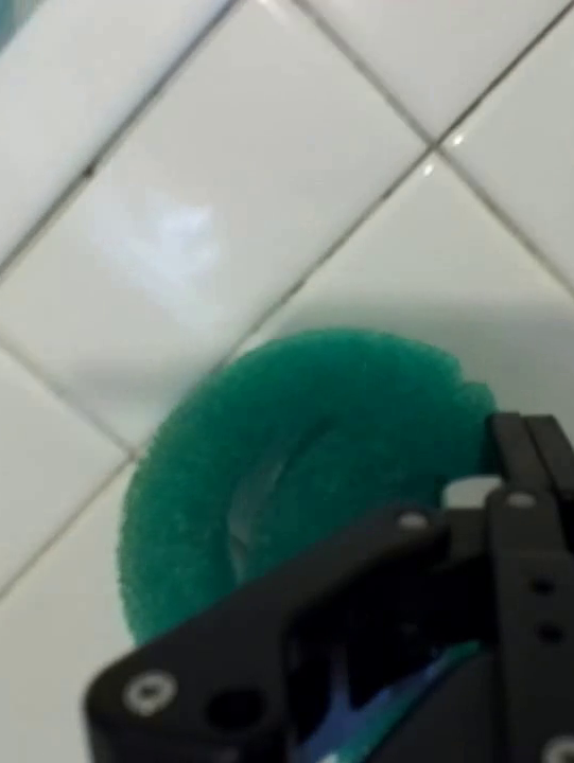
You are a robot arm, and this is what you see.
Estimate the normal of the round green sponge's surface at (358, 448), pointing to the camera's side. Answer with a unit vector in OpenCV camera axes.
x=-0.18, y=0.02, z=-0.98
